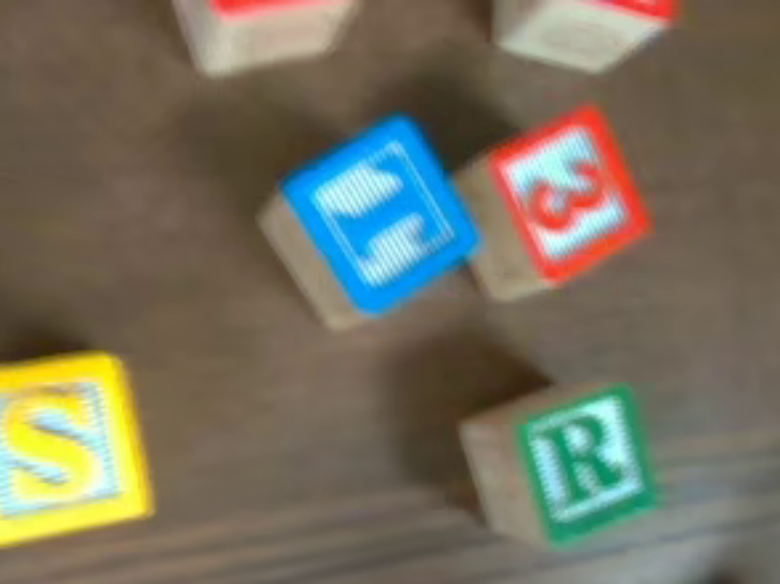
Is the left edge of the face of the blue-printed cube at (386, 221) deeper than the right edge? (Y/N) N
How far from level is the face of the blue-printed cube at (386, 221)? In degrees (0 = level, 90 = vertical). 1°
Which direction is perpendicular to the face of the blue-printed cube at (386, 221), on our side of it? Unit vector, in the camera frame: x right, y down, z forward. (0.26, -0.13, -0.96)
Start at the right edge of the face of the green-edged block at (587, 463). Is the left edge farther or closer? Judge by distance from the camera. closer
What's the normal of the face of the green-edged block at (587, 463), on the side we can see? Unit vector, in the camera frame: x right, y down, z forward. (0.30, -0.19, -0.94)
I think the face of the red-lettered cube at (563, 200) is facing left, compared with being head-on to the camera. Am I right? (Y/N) N
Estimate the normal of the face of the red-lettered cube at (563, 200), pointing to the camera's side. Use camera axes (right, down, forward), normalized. (0.26, -0.12, -0.96)
